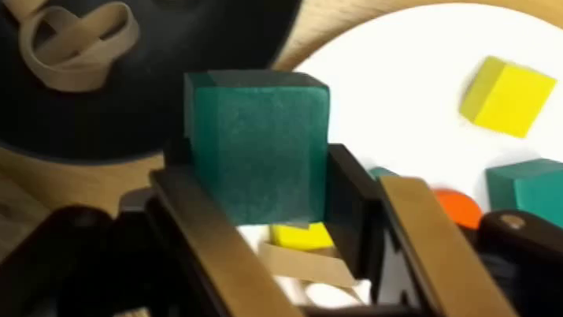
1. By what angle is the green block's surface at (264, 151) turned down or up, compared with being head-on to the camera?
Down by 16°.
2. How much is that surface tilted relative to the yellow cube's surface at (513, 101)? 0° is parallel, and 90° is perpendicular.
11°.
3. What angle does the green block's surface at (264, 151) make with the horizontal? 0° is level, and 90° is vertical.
8°.
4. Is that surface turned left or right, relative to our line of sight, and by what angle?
Right by 17°.
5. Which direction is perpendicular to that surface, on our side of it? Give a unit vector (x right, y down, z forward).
[0.31, 0.28, -0.91]
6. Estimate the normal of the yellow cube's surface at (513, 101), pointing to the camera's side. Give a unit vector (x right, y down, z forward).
[0.14, 0.36, -0.92]
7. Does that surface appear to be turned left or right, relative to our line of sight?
Right.
